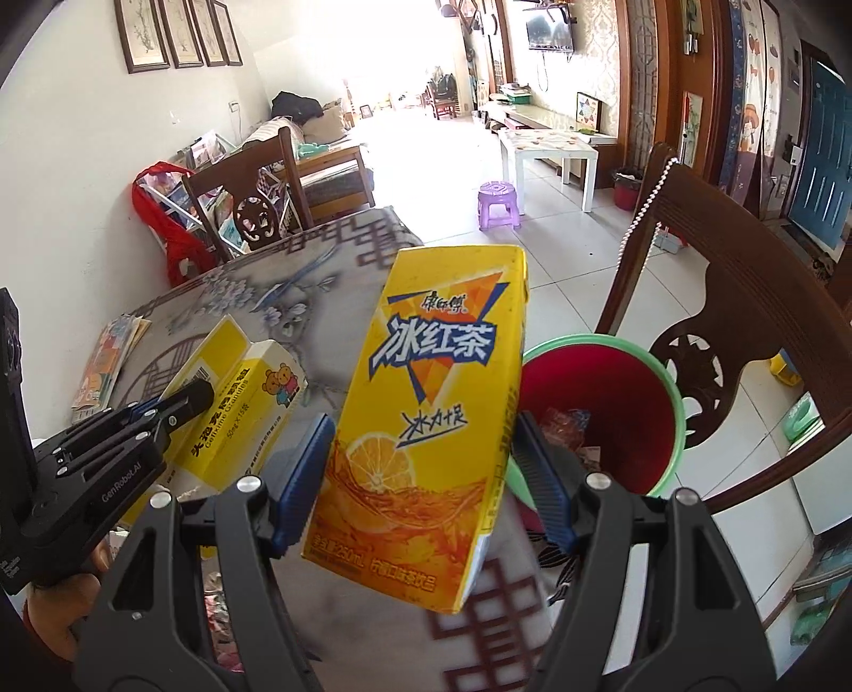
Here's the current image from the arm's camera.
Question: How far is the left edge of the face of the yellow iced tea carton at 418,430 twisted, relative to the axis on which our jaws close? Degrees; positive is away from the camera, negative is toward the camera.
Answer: 19

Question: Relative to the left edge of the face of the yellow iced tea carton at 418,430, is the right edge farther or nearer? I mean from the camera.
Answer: nearer

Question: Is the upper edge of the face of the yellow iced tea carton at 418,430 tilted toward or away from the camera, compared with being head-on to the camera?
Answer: away

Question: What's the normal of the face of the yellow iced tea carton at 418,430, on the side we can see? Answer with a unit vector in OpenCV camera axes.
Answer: (-0.31, -0.43, -0.85)

